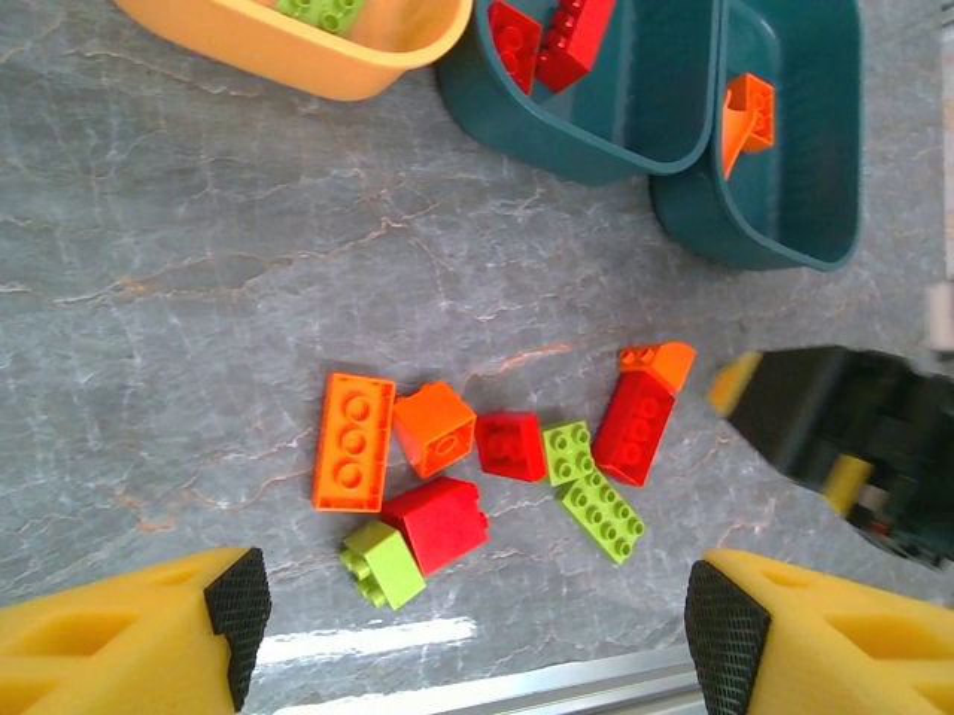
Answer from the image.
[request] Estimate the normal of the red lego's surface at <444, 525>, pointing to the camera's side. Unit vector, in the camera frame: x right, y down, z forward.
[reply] (0.52, -0.05, -0.85)
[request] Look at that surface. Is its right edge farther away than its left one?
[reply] Yes
